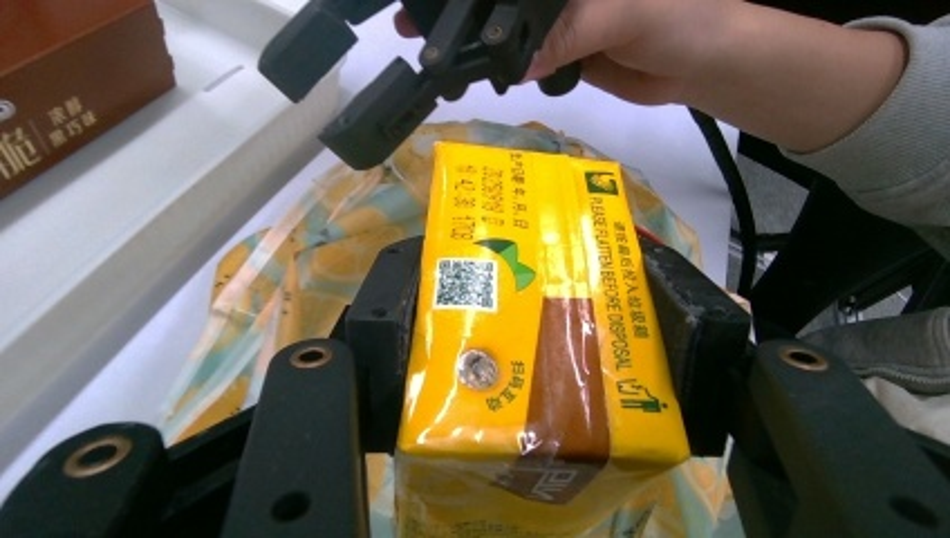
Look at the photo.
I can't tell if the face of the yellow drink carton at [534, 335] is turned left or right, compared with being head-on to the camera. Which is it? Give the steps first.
Normal (right, down, forward): (0.11, -0.58, -0.81)
Result: right
